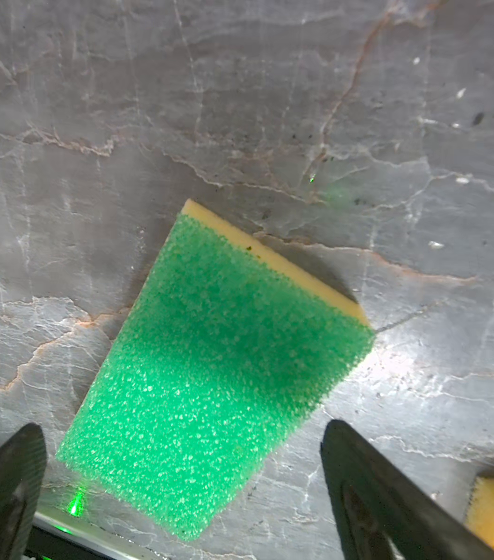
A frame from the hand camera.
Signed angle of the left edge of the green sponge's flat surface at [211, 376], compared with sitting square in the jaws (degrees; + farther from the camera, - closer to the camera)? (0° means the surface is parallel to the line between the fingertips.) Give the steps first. Normal (right, down, forward): [0.00, 0.34, -0.94]
Line between the fingertips: [0.98, -0.01, 0.21]
Result: 11
